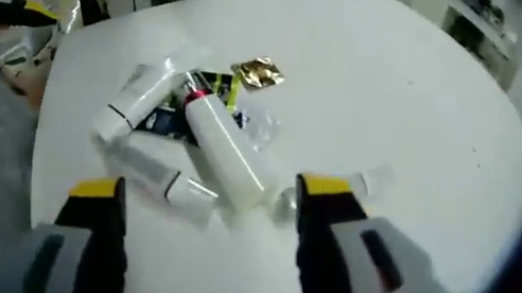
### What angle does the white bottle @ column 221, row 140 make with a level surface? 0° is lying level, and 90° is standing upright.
5 degrees.

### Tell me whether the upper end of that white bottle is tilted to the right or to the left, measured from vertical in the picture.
To the left.

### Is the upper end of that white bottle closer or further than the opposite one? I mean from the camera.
Further.

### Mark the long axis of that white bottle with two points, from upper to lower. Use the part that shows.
column 185, row 74 and column 258, row 204

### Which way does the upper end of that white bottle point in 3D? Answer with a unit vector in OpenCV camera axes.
[-0.53, -0.80, 0.30]

